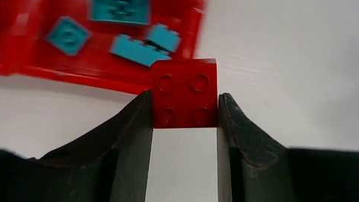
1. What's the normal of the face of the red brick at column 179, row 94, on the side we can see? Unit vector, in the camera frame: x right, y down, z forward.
(-0.08, 0.18, -0.98)
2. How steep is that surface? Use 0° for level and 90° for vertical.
23 degrees
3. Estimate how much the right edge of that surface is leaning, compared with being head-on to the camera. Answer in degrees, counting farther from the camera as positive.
-5
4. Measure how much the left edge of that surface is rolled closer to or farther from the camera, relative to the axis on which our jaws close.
farther from the camera by 2 degrees
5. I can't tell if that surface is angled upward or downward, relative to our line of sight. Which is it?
downward
